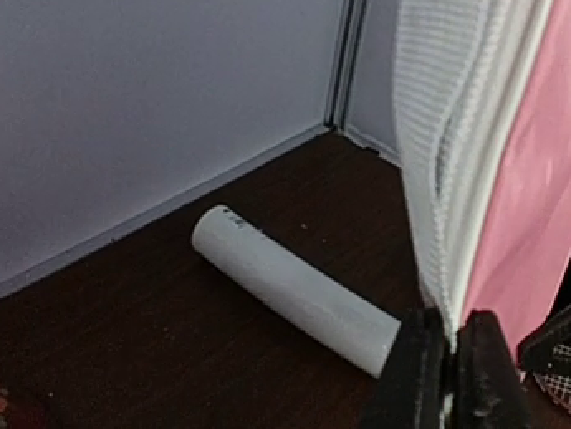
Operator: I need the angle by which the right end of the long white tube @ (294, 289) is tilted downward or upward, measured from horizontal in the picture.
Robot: 34 deg downward
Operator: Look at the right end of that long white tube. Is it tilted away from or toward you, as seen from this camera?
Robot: Toward me
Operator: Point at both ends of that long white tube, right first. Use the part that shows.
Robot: (393, 352) and (199, 220)
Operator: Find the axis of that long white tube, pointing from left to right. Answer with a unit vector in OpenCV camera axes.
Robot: x=0.76, y=0.49, z=-0.43
